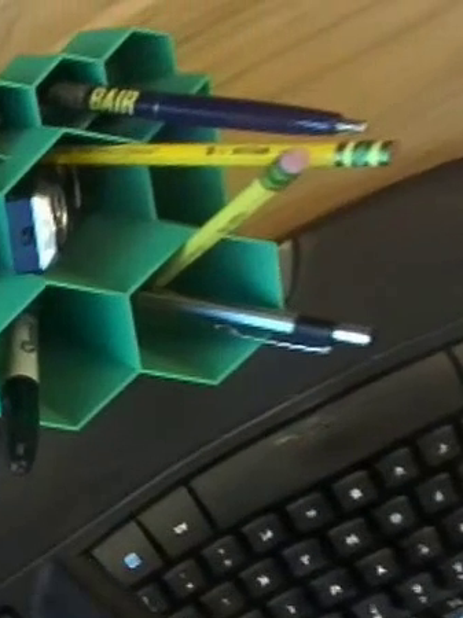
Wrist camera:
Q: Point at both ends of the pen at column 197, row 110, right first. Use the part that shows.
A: column 365, row 128 and column 47, row 94
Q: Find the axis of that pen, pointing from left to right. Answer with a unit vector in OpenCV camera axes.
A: x=0.86, y=0.30, z=-0.42
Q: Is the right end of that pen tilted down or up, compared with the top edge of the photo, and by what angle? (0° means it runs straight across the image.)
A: down by 6°
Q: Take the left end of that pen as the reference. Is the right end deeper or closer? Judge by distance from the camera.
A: closer
